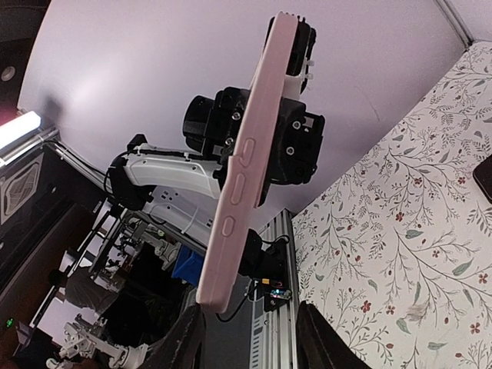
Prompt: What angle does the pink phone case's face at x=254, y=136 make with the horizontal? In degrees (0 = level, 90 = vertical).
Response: 78 deg.

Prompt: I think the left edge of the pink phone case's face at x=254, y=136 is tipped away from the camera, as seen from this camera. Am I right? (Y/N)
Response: N

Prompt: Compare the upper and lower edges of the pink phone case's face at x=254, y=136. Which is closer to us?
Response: The lower edge.

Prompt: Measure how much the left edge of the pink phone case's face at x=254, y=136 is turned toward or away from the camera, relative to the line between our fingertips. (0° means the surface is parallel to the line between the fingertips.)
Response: Toward the camera by 11 deg.

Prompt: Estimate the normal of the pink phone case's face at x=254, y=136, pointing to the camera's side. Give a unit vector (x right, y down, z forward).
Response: (0.18, -0.13, -0.97)

